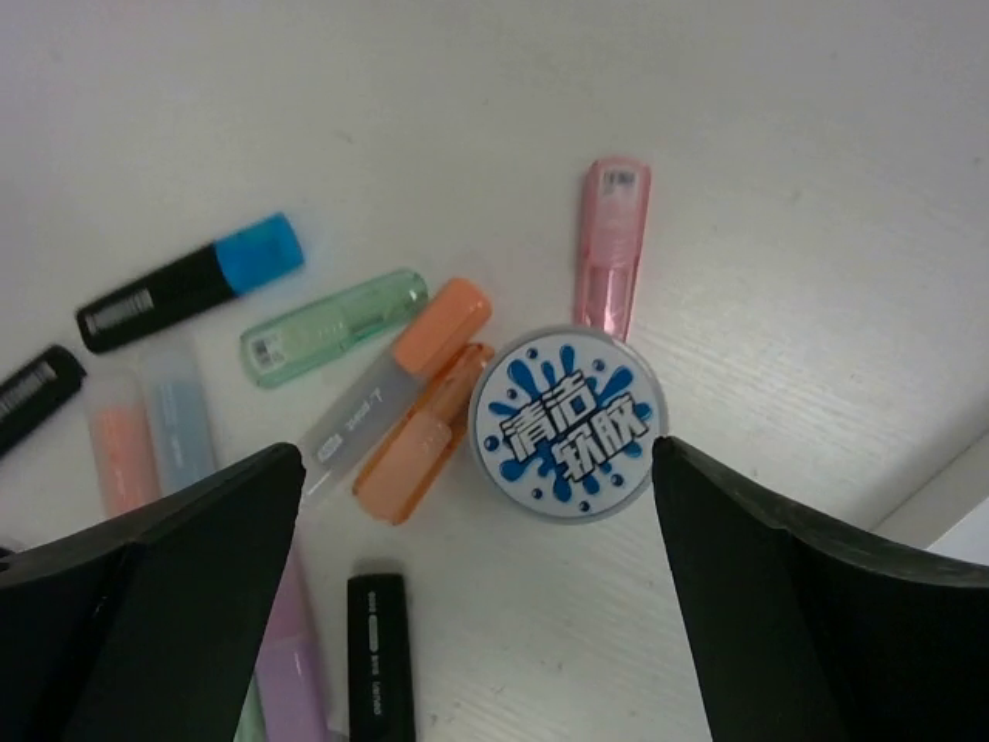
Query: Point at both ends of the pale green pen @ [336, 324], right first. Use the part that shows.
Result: [424, 282] and [244, 369]
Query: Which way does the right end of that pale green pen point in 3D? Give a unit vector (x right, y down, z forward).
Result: [0.90, -0.43, 0.00]
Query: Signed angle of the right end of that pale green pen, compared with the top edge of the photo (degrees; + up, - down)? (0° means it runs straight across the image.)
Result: 26
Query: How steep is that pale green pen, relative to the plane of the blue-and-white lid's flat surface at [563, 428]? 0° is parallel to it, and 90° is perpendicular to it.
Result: 1°
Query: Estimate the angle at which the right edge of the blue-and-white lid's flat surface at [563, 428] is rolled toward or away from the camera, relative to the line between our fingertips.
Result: toward the camera by 3°
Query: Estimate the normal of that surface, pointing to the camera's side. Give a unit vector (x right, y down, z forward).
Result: [-0.07, -0.11, -0.99]
